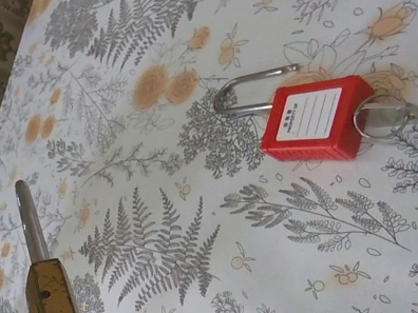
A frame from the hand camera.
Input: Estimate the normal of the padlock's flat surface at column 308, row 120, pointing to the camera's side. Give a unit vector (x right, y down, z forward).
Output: x=-0.63, y=-0.33, z=-0.71
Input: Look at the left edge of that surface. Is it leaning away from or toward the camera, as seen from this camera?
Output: Away from the camera.
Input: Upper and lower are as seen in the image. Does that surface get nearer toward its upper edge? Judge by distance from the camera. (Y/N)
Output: N
